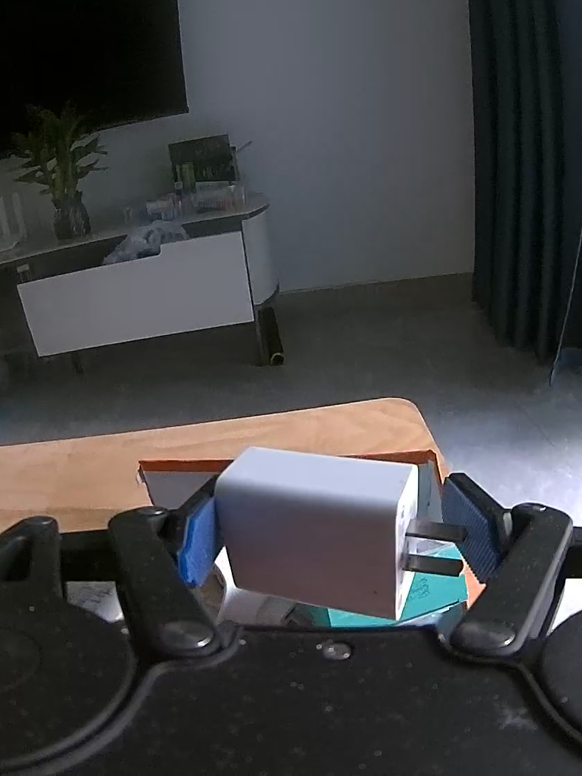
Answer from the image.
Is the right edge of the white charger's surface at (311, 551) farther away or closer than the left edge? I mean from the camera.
closer

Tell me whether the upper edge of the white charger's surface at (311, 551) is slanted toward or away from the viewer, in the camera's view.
toward

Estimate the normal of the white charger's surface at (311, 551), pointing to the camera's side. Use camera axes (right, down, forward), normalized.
[-0.36, 0.39, -0.85]

